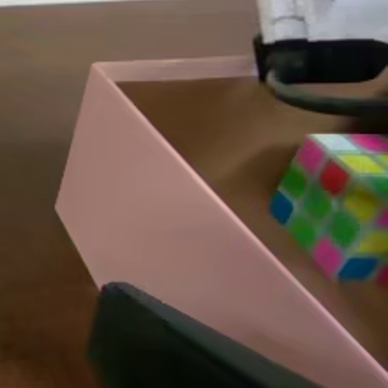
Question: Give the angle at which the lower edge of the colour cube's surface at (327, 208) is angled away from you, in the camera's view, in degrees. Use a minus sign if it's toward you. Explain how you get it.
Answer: Normal (right, down, forward): (-0.85, 0.07, -0.52)
Result: 8

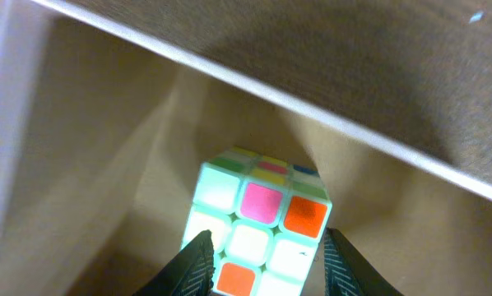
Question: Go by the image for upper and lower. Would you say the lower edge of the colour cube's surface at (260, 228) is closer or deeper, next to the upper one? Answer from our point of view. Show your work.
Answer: Normal (right, down, forward): (-0.11, 0.11, -0.99)
Result: Deeper

